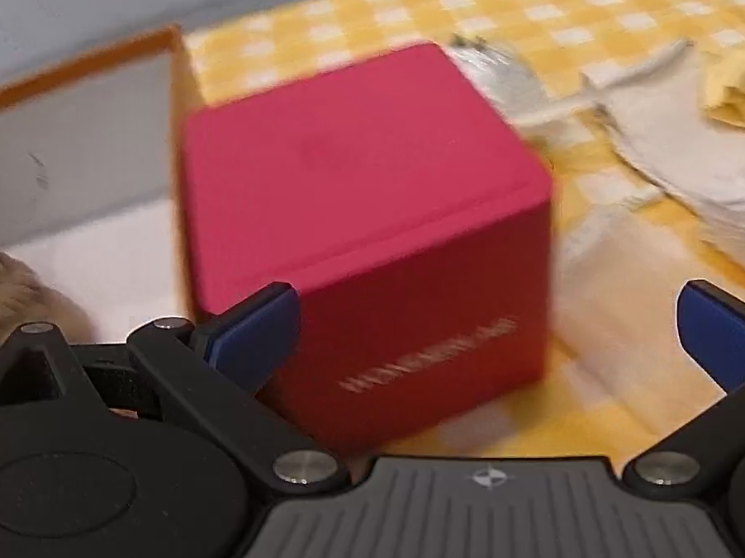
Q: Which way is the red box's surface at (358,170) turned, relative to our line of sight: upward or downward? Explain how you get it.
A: Normal (right, down, forward): [-0.18, -0.64, -0.75]
Result: Upward
